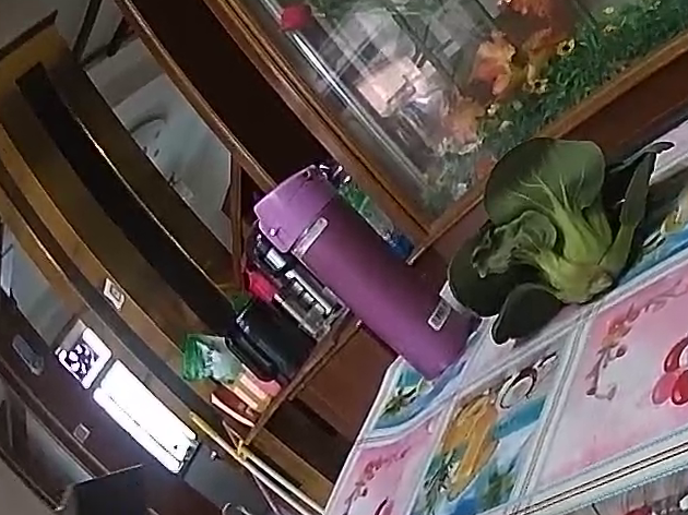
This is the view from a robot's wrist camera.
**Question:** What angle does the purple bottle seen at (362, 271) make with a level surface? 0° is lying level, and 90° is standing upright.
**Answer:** 88°.

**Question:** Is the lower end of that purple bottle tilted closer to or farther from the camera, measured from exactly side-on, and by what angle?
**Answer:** 4° farther from the camera.

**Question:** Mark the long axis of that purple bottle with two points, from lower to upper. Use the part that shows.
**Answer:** (453, 363) and (278, 177)

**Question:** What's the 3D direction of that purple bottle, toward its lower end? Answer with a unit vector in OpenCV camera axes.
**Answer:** [0.72, 0.69, 0.03]

